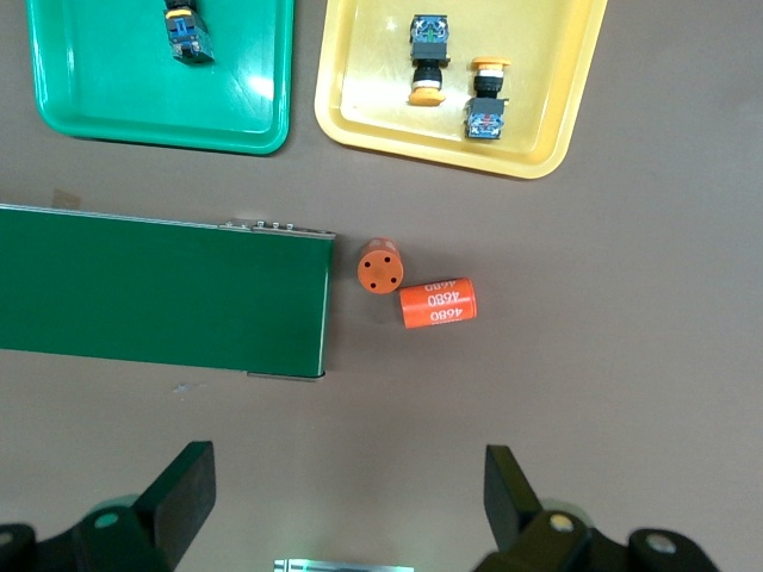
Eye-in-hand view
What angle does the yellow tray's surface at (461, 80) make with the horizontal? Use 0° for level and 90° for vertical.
0 degrees.

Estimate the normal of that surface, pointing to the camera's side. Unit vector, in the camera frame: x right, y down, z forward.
[0.01, 0.26, -0.97]

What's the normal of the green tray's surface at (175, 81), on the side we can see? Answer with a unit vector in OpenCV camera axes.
[0.01, 0.26, -0.97]

